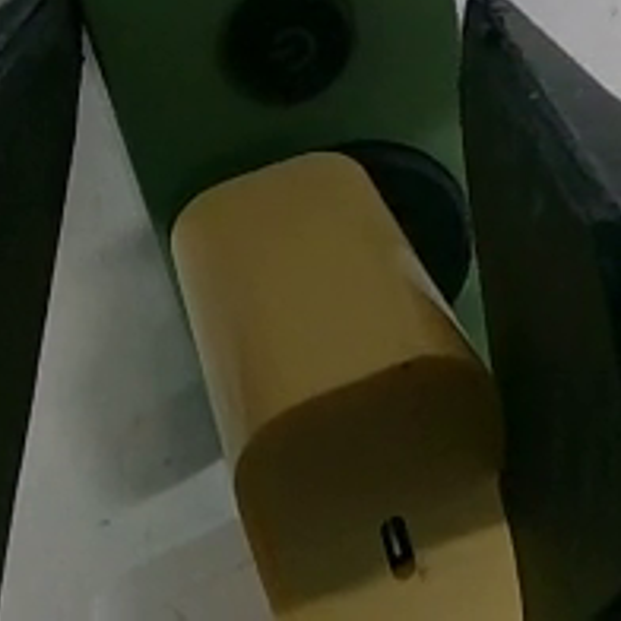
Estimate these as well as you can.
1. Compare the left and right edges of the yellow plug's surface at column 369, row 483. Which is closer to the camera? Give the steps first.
Normal (right, down, forward): (0.31, 0.49, -0.81)
Result: Left.
